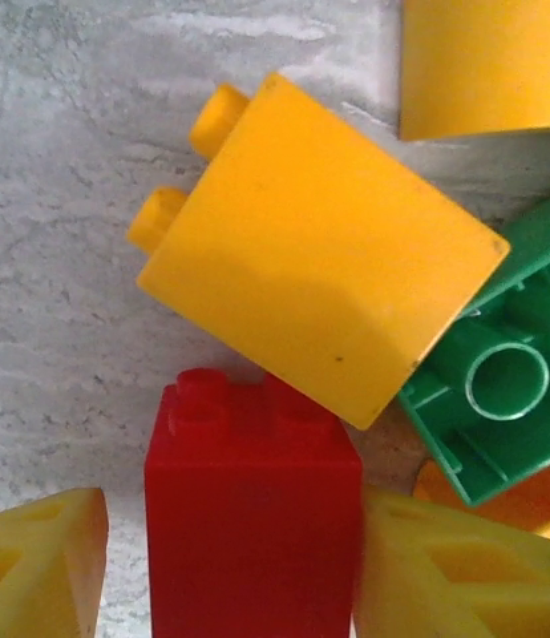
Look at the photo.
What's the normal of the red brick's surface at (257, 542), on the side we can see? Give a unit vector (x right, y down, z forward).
[0.13, 0.23, -0.96]
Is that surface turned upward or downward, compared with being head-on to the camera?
downward
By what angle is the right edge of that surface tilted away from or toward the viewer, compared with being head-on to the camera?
away from the viewer by 7°
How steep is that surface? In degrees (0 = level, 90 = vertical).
2°
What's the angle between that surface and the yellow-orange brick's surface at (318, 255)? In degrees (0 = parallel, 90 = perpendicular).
2°
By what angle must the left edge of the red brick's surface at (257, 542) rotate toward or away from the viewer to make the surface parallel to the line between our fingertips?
turn it away from the viewer by 2°
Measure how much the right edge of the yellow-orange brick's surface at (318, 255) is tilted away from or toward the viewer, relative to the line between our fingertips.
0°
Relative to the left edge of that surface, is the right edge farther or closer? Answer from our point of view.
farther
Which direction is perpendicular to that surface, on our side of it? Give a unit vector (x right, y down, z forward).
[0.10, 0.25, -0.96]
